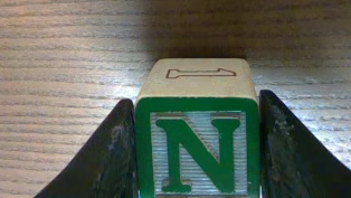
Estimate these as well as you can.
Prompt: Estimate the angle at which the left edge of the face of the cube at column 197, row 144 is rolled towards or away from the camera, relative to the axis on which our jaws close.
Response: away from the camera by 3°

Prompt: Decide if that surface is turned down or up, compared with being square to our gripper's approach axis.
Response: up

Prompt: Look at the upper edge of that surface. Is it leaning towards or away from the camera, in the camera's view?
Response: towards the camera

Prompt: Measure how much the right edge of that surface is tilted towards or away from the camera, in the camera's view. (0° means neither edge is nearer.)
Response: towards the camera by 3°

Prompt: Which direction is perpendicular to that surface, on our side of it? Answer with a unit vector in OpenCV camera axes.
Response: x=-0.10, y=0.27, z=-0.96

